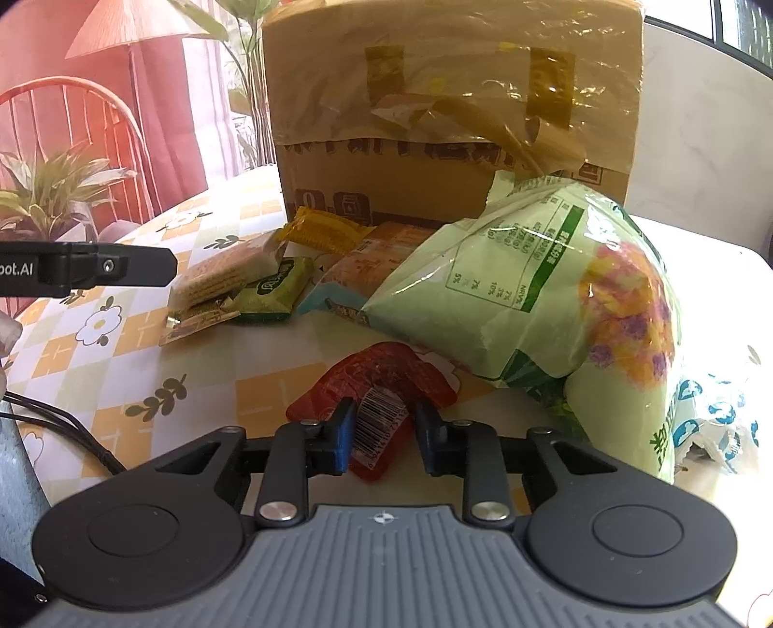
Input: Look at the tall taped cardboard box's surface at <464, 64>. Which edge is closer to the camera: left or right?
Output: Right.
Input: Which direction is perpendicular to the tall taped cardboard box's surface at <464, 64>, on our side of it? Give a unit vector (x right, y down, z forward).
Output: x=-0.44, y=0.58, z=-0.69
